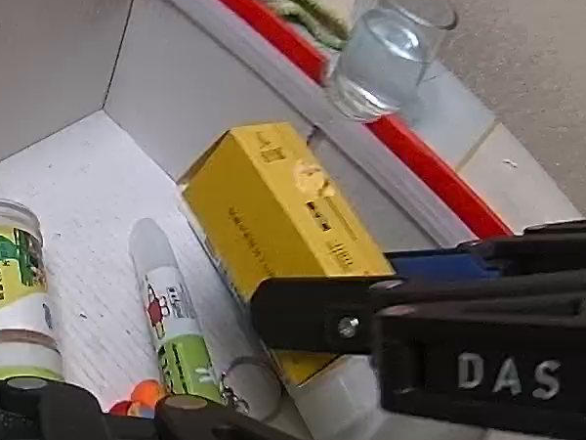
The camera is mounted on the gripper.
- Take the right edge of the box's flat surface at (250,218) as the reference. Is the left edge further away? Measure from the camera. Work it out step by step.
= Normal (right, down, forward): [-0.60, 0.15, -0.78]
Result: yes
